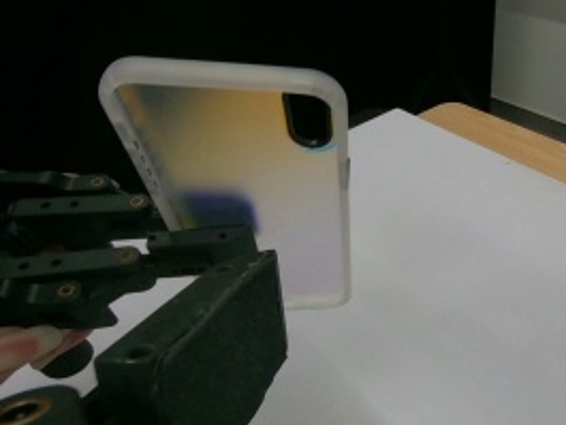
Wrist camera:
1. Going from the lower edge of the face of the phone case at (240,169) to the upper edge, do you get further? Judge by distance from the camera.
no
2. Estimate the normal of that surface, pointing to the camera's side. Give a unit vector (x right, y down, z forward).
[-0.05, 0.78, -0.63]
